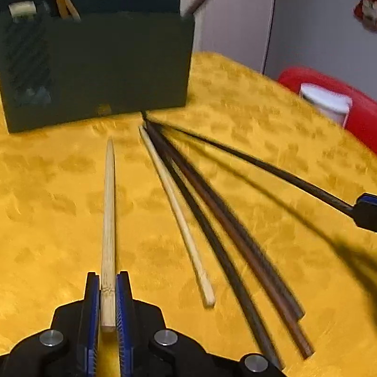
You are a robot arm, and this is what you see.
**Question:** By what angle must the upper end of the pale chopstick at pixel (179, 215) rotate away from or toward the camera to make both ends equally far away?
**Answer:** Turn it toward the camera by 48 degrees.

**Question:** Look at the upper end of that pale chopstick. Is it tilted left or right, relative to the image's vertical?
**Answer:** Left.

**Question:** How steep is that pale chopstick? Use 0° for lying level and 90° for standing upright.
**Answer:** 1 degree.

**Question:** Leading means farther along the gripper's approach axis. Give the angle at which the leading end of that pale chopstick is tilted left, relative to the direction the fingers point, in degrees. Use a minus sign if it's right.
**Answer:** 6

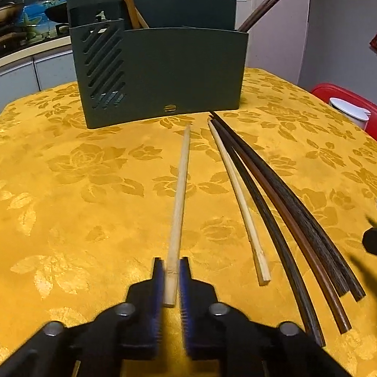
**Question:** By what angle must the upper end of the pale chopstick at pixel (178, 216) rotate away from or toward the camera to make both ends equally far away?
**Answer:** Turn it toward the camera by 49 degrees.

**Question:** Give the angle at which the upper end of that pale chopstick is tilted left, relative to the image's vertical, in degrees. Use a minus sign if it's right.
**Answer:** -6

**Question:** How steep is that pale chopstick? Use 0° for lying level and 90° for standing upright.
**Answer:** 0 degrees.

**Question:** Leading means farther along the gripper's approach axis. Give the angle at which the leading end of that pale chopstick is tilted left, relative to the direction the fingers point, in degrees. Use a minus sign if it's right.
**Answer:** -8

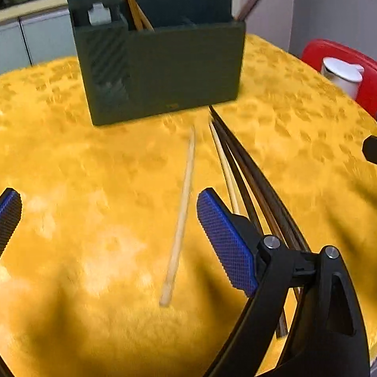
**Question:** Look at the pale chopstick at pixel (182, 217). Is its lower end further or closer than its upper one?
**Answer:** Closer.

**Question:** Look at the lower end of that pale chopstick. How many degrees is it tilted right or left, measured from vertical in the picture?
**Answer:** Left by 10 degrees.

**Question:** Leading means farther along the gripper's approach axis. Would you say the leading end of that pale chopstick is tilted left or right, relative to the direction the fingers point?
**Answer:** Right.

